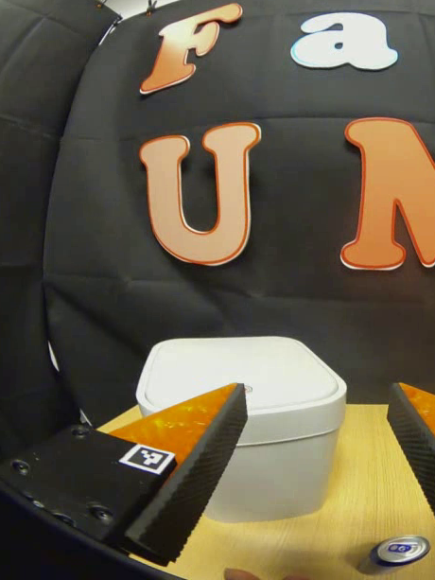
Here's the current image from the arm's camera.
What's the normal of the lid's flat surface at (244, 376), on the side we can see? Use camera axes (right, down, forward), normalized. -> x=-0.05, y=-0.98, z=-0.20
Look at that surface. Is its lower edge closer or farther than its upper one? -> Closer.
